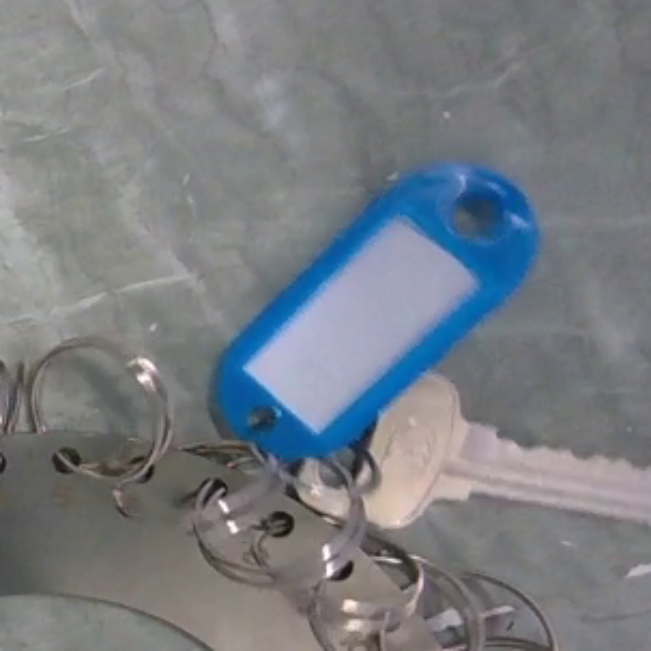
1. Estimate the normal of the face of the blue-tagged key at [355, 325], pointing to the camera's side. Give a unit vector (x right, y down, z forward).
[0.29, 0.05, -0.96]
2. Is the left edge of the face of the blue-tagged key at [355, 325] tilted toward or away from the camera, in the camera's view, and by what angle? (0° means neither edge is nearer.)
18° toward
